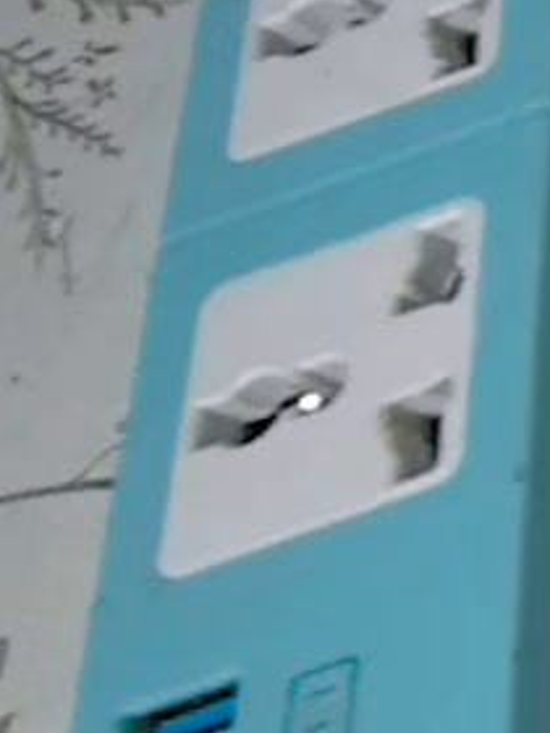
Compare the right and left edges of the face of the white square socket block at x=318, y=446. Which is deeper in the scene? left
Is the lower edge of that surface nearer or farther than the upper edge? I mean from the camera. nearer
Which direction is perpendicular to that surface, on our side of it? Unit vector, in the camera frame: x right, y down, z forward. [-0.72, -0.41, -0.56]
